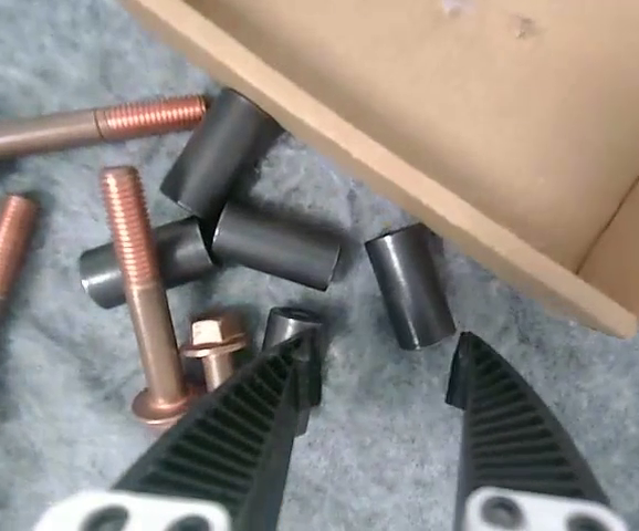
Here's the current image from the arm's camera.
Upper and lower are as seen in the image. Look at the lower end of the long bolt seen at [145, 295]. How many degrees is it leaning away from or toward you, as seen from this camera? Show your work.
Ends: lower [173, 420]; upper [115, 167]
Axis, upper to lower (right, down, forward): (0.11, 0.95, 0.28)
Result: 17 degrees away.

